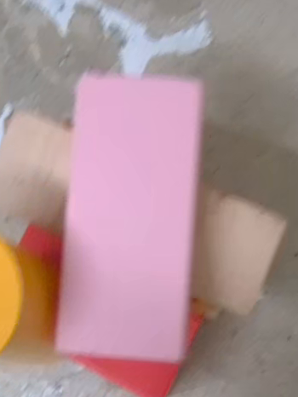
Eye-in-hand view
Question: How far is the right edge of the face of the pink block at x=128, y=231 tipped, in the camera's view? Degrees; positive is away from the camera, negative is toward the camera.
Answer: -9

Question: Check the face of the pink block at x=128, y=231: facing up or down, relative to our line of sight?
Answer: up

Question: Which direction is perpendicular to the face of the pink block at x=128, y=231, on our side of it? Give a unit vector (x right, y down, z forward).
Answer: [-0.11, -0.24, -0.96]

